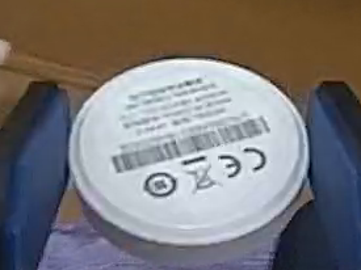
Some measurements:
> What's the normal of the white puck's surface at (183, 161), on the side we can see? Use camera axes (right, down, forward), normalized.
(0.02, -0.65, -0.76)
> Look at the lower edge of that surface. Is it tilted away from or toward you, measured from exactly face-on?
Toward me
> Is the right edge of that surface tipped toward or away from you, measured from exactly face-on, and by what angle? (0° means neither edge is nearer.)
Away from me by 1 deg
